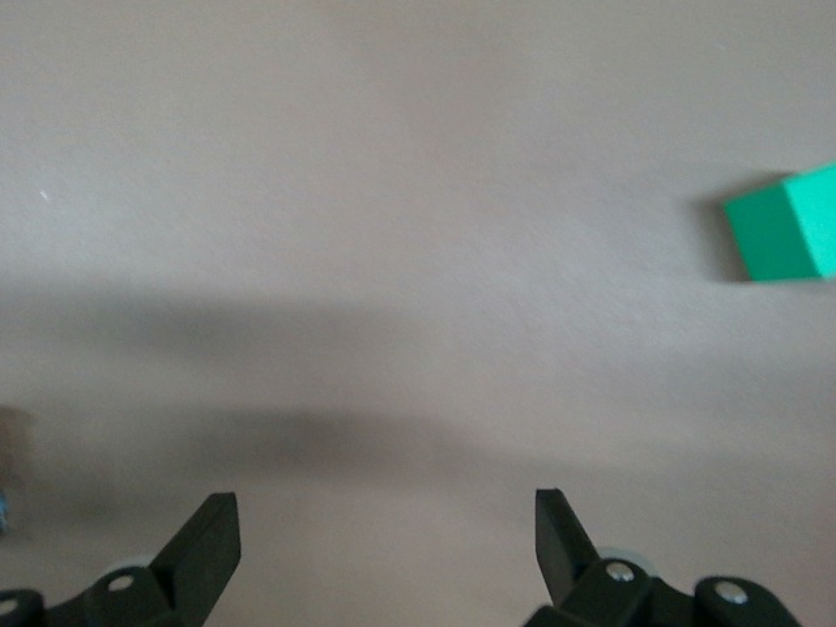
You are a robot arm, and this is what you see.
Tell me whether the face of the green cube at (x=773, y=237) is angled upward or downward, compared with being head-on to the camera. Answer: down
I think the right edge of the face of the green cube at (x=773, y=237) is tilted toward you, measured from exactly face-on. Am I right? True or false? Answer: true
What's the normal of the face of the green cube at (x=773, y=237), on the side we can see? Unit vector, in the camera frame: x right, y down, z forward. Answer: (-0.93, 0.36, 0.01)
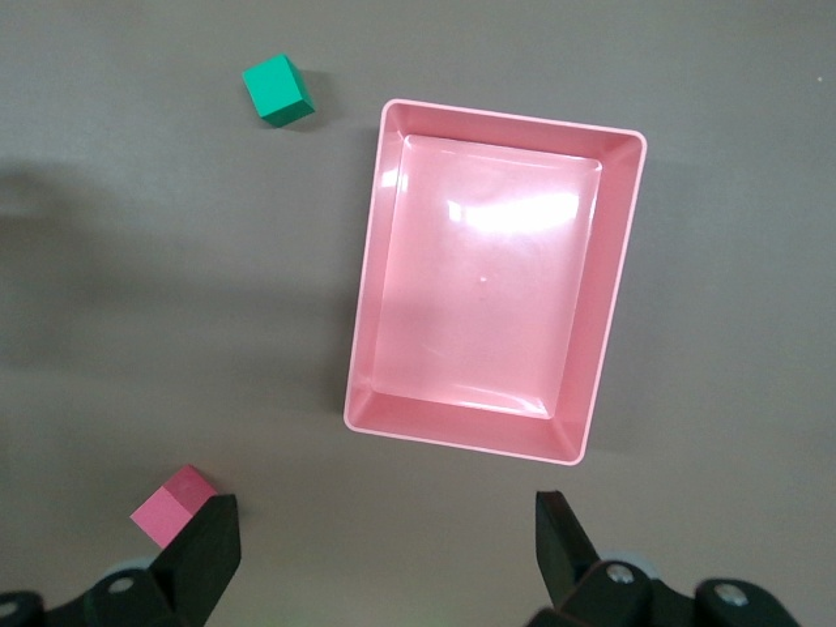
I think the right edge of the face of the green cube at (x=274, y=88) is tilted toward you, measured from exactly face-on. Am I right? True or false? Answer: true
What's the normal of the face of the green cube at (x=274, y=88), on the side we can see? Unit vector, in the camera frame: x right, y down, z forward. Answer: (-0.08, 0.16, -0.98)
